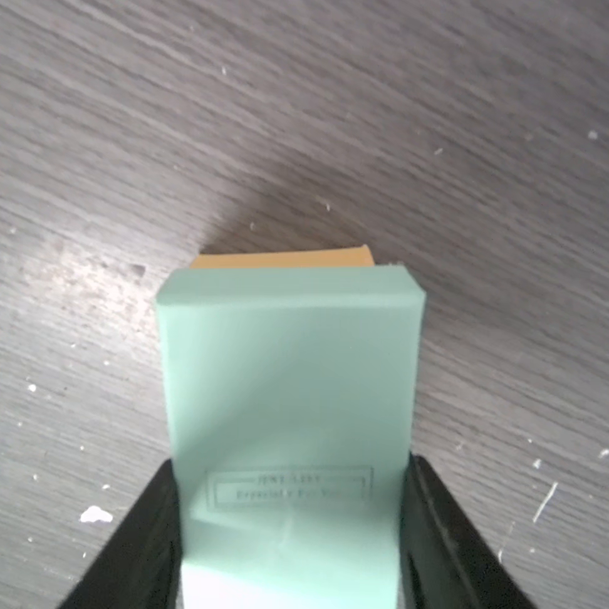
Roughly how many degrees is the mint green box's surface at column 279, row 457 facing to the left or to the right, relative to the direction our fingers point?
0°.
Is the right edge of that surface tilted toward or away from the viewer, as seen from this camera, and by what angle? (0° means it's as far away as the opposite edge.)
3° toward.
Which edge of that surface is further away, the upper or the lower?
Lower.
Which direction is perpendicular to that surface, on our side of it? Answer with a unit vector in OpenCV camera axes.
(0.00, 0.36, -0.93)
